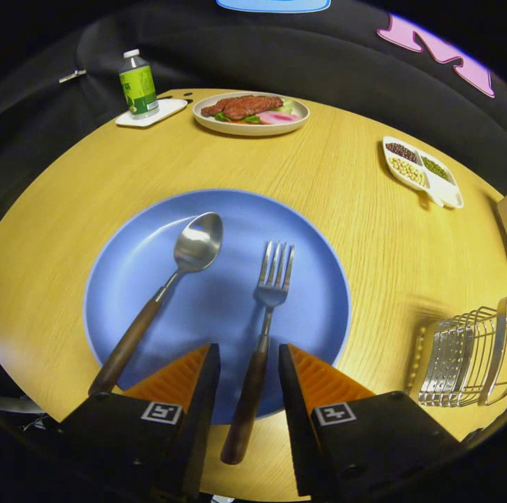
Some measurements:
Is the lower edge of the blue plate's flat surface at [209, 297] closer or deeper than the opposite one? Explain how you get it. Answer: Normal (right, down, forward): x=0.06, y=-0.47, z=-0.88
Result: Closer.
